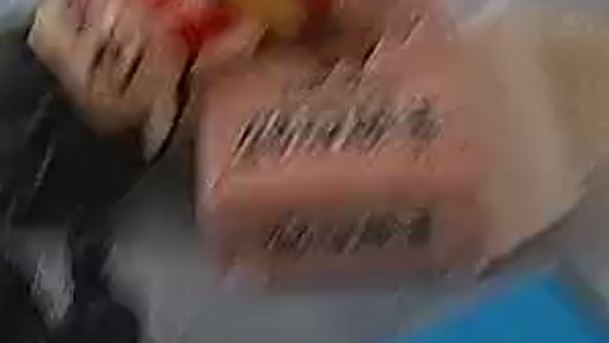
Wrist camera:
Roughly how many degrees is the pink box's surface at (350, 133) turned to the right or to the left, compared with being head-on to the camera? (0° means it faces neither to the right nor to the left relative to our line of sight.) 3 deg left.
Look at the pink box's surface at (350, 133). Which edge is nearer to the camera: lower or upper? Lower.
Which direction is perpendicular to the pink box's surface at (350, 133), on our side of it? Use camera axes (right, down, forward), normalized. [-0.06, -0.70, -0.71]
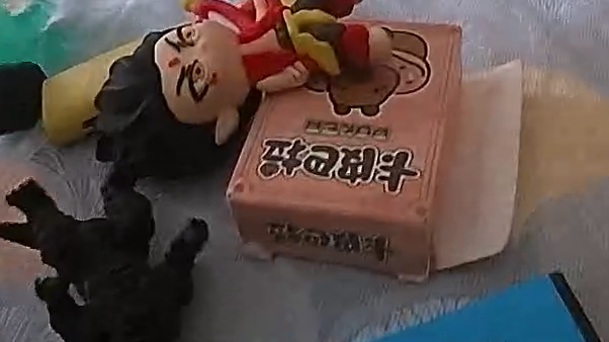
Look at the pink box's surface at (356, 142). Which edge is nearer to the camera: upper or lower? Lower.
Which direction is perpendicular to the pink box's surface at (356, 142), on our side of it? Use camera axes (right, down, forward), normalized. [-0.16, -0.58, -0.80]
